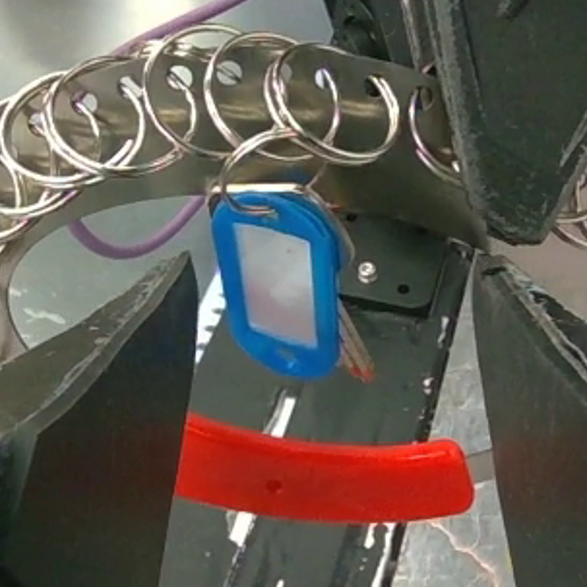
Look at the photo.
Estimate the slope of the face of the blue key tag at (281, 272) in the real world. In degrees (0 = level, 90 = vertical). 80°.
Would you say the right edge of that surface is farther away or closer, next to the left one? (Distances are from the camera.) Closer.
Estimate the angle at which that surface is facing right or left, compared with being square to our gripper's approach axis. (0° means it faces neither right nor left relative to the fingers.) Left by 19°.
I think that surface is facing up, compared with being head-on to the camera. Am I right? No.
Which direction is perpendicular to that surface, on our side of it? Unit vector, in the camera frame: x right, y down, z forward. x=-0.36, y=0.67, z=-0.65
